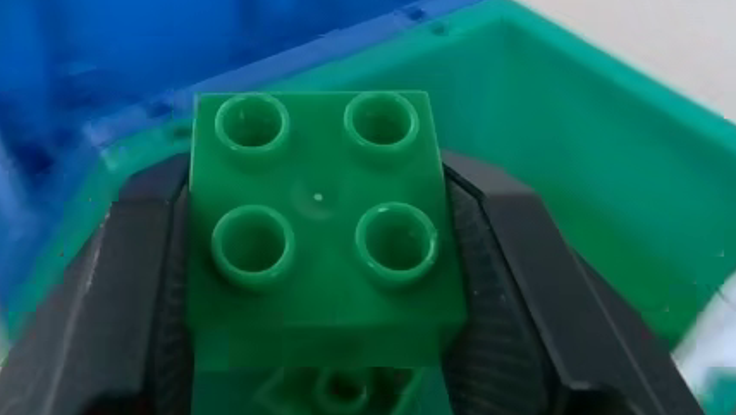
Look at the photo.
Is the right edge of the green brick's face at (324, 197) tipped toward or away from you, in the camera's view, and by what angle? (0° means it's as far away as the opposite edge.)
1 degree away from me
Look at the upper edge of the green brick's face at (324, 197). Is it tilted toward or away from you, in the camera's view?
away from me
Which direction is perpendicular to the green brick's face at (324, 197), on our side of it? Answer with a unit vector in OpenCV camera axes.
(0.07, -0.42, -0.90)
